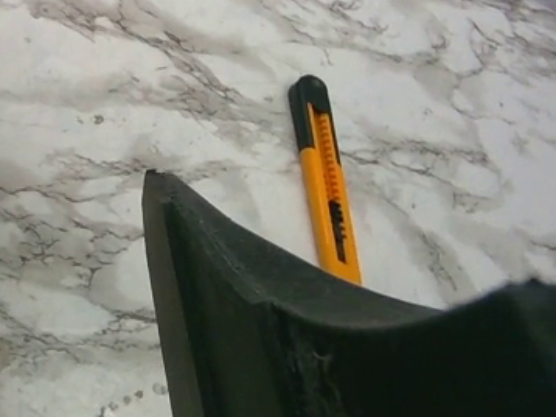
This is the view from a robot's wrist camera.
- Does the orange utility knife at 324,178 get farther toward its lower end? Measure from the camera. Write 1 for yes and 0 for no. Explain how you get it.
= Ends: lower 342,285; upper 306,76
Axis, upper to lower (right, down, forward): x=0.10, y=0.96, z=-0.26
Result: 0
